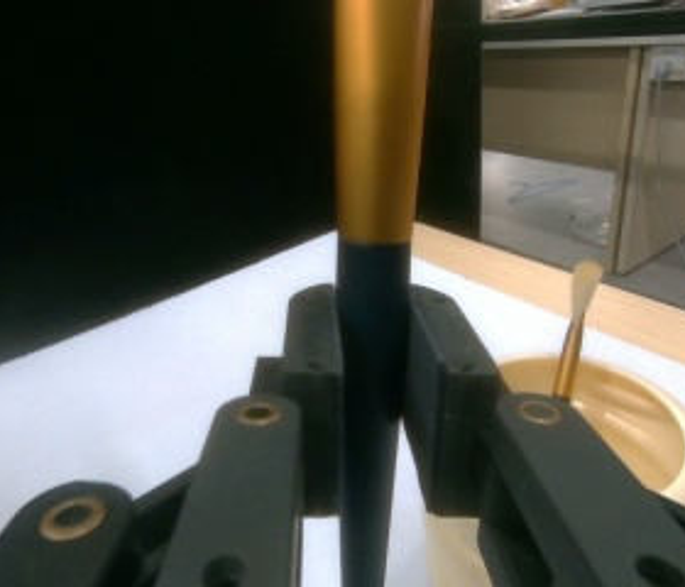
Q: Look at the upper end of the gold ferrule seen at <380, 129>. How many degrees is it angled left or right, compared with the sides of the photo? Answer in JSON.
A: {"direction": "right", "degrees": 4}
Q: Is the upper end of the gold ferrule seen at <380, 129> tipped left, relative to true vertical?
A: no
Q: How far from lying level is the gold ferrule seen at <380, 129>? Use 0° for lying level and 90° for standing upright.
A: 76°
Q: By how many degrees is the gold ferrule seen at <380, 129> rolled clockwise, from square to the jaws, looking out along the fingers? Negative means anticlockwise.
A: 1
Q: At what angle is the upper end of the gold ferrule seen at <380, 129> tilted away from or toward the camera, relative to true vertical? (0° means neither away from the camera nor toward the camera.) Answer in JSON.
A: {"direction": "away", "degrees": 11}
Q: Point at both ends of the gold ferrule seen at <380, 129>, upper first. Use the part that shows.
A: <388, 0> and <372, 244>
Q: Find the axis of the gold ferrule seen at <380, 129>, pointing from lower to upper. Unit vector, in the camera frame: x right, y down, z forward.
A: (0.05, -0.94, -0.34)
